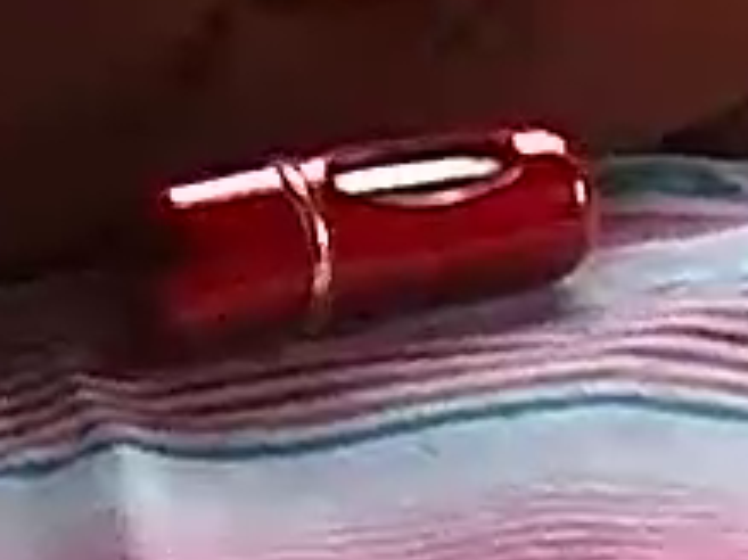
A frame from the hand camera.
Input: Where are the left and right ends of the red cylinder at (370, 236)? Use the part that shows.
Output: (144, 270) and (596, 210)
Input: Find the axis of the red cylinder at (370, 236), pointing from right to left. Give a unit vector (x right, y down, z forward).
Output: (-0.87, 0.13, -0.48)
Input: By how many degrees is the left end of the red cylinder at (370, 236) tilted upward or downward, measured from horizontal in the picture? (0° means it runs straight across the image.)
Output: Down by 8°
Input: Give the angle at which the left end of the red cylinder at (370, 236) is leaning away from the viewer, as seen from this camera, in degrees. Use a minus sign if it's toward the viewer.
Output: -29
